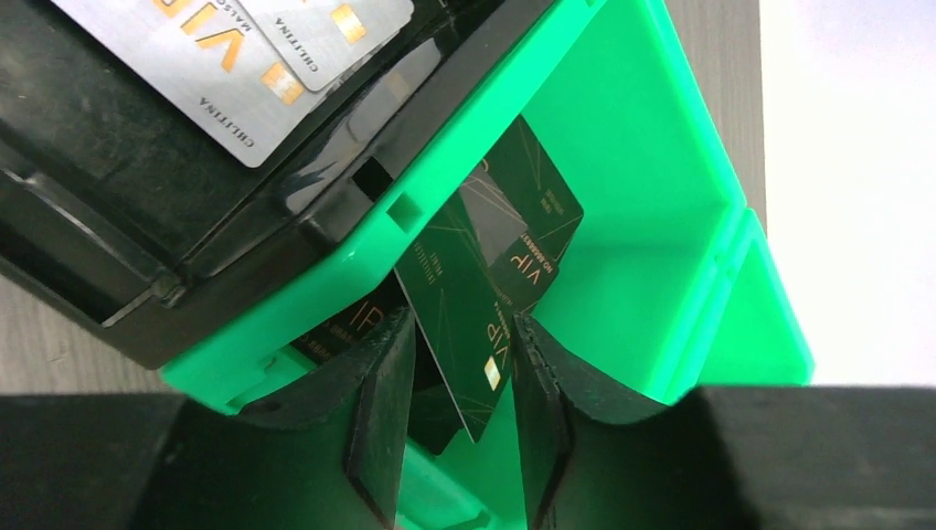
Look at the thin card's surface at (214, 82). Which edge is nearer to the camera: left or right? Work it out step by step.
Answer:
Normal (right, down, forward): x=0.60, y=0.06, z=-0.80
Result: Left
